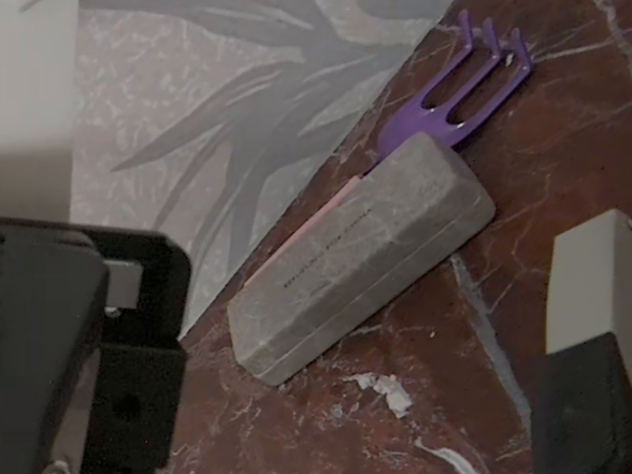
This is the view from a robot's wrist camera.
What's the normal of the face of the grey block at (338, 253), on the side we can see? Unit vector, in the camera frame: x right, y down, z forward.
[-0.67, -0.51, -0.54]
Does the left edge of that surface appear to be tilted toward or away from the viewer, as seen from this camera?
Away from the viewer.
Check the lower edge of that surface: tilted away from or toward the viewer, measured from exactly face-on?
Toward the viewer.
